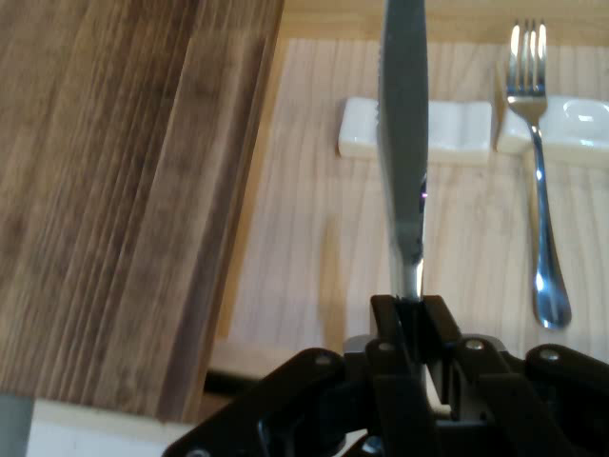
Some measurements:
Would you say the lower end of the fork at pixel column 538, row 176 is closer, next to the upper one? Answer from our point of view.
Yes.
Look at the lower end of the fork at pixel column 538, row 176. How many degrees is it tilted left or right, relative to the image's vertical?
6° right.
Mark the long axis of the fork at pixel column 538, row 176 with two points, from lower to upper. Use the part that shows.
column 554, row 329 and column 522, row 21
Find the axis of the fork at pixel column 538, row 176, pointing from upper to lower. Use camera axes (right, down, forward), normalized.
[-0.02, 0.96, -0.28]
